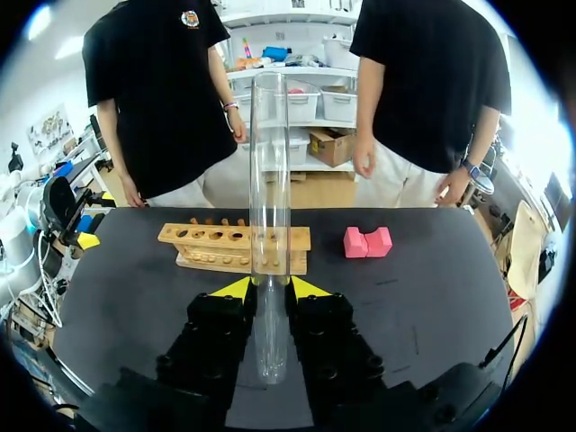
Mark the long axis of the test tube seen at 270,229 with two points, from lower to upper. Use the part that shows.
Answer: 274,384 and 270,72
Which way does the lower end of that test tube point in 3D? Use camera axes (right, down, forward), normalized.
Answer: (0.02, 1.00, -0.08)
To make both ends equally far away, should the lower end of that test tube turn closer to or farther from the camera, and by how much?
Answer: turn it 1 degree farther from the camera
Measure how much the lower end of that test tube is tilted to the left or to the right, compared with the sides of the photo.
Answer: 1 degree right
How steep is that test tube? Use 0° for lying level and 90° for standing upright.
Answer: 38 degrees
